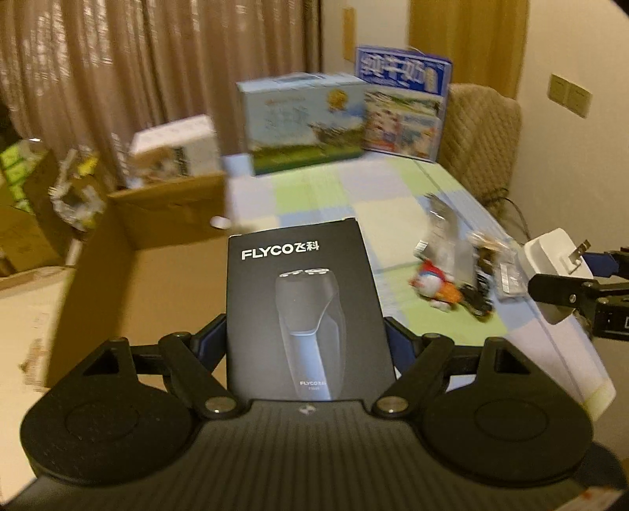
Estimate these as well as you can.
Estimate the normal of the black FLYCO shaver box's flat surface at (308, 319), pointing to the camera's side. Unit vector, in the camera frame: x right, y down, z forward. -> (-0.04, -0.53, -0.85)
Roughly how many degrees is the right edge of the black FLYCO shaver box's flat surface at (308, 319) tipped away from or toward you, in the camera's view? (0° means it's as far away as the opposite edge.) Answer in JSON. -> {"direction": "toward", "degrees": 3}
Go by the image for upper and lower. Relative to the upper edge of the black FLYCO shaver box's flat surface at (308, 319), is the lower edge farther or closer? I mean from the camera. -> Closer.
